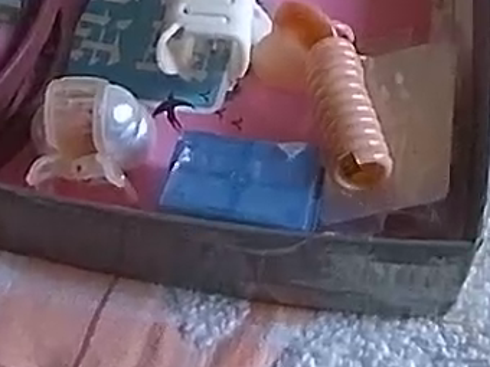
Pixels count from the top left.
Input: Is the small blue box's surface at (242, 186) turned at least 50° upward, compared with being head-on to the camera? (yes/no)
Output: no
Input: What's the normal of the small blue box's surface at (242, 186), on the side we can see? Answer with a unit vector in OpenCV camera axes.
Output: [0.00, -0.58, -0.82]
